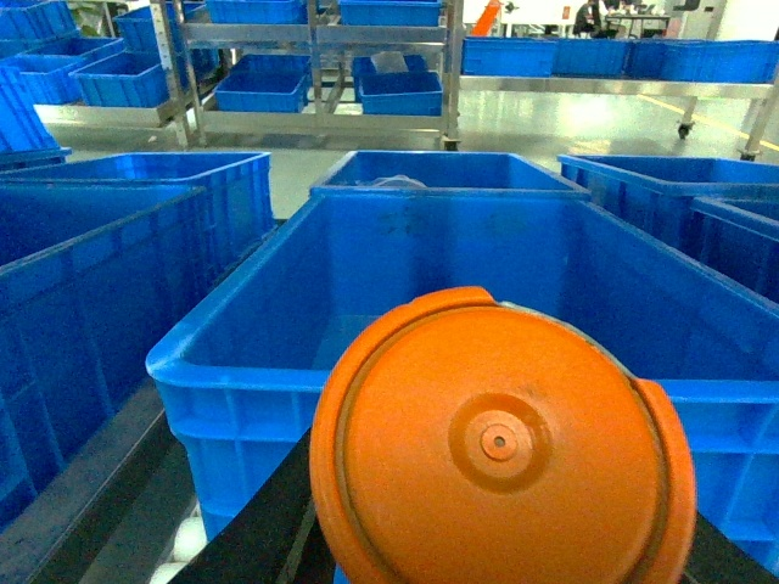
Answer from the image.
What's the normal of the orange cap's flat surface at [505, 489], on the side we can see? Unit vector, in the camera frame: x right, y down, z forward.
[-0.04, -0.26, -0.96]
